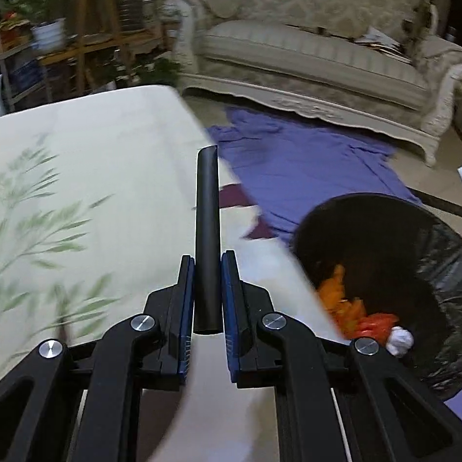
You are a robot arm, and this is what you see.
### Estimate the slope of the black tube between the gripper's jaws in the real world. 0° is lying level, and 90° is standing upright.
6 degrees

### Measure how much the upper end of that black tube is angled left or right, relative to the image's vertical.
0 degrees

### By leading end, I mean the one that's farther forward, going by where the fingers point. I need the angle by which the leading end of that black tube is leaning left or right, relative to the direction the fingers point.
1 degree right

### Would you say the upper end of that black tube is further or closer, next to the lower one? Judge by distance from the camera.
further

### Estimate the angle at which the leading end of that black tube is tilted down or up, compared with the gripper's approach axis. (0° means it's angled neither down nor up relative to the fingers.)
33 degrees up

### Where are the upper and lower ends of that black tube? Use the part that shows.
(208, 145) and (207, 334)

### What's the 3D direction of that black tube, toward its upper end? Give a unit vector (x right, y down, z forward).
[-0.04, -0.83, 0.55]

